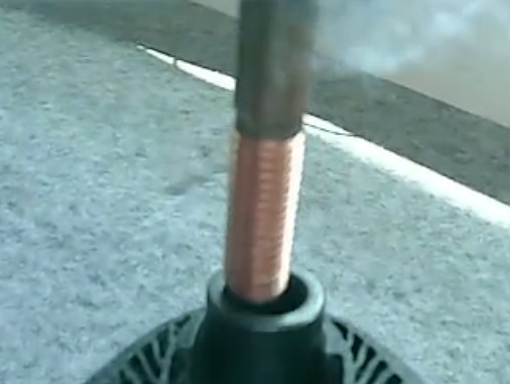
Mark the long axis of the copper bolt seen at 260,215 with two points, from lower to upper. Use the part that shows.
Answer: 252,302 and 268,130
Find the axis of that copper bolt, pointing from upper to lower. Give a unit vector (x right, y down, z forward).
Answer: [-0.08, 0.93, 0.36]
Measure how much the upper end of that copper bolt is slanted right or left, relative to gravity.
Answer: 0 degrees
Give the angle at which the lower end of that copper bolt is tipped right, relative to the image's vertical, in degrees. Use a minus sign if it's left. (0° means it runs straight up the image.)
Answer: -5
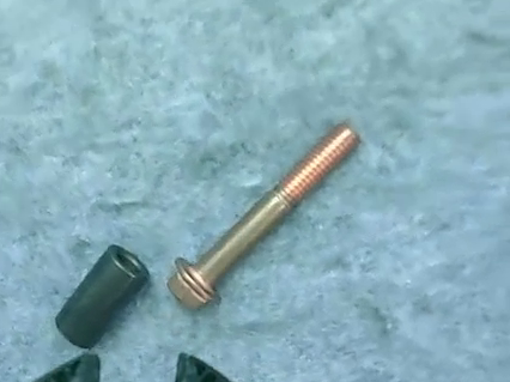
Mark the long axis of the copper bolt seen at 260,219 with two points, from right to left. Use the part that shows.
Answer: 352,129 and 177,300
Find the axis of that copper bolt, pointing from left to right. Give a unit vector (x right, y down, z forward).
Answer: [0.70, -0.71, 0.00]
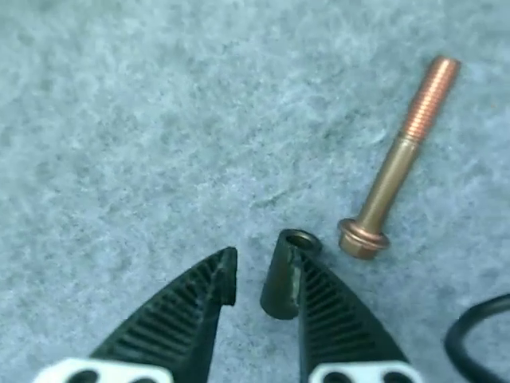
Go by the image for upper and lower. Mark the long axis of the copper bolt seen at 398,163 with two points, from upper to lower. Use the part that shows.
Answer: 448,57 and 353,256
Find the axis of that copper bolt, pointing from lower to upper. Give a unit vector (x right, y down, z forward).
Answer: [0.31, -0.89, -0.33]
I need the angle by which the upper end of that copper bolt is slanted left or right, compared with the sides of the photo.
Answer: Right by 26 degrees
